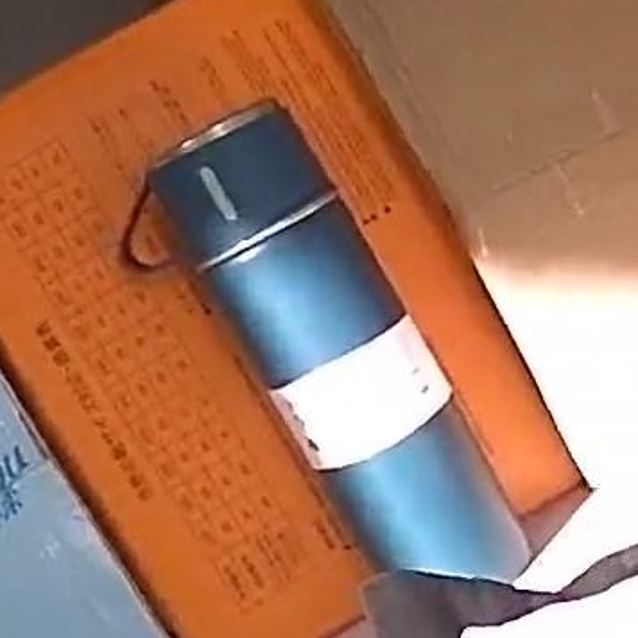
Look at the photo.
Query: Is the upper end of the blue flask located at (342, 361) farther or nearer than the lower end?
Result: nearer
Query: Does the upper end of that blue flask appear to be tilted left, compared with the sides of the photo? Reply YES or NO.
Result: YES
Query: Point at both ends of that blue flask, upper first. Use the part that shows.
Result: (200, 130) and (481, 597)
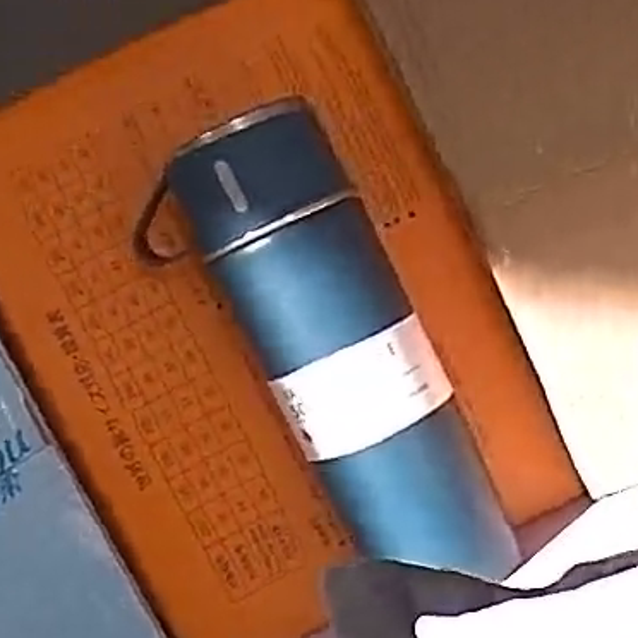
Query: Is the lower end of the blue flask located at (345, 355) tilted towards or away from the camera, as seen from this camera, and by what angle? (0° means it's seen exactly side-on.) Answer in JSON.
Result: {"direction": "away", "degrees": 7}
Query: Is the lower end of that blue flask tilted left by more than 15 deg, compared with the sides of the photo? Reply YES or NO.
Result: NO
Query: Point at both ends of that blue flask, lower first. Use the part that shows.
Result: (465, 593) and (223, 122)
